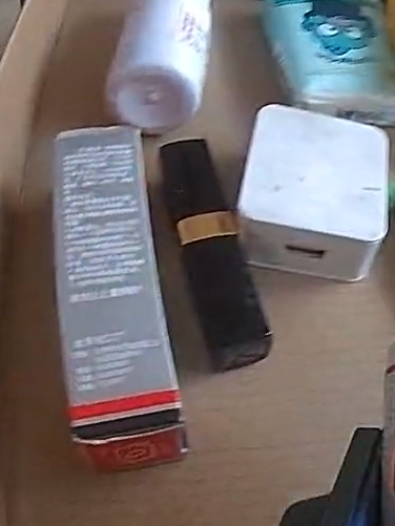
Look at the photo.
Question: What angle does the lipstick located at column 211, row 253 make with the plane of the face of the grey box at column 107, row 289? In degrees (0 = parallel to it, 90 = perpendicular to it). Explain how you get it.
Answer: Ends: lower column 248, row 366; upper column 180, row 139
Axis, upper to lower (right, down, forward): x=0.25, y=0.84, z=-0.48
Other normal: x=0.04, y=-0.54, z=-0.84
Result: 2 degrees.

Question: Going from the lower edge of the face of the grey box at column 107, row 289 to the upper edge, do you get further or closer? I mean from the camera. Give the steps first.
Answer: Normal (right, down, forward): x=0.04, y=-0.54, z=-0.84
Result: Further.

